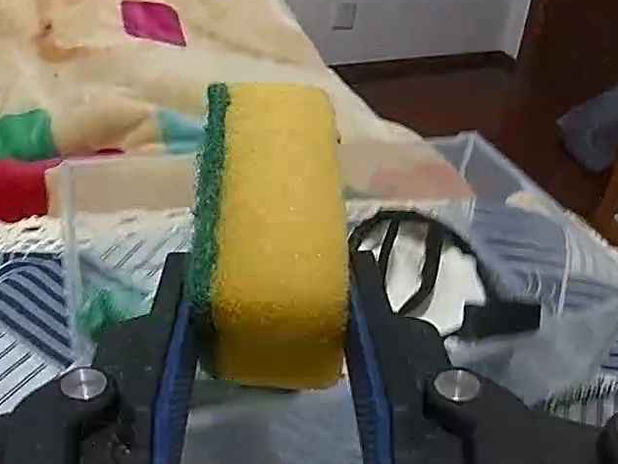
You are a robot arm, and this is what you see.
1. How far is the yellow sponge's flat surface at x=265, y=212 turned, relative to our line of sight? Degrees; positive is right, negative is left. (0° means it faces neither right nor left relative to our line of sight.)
2
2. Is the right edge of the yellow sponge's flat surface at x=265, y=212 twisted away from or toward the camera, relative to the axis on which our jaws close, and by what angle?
1 deg away from the camera.
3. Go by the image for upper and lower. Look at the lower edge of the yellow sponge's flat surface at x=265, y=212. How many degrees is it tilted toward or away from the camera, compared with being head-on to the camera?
38 deg toward the camera.
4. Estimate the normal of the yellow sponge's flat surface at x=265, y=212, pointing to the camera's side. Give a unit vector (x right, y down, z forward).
x=0.08, y=-0.59, z=-0.80
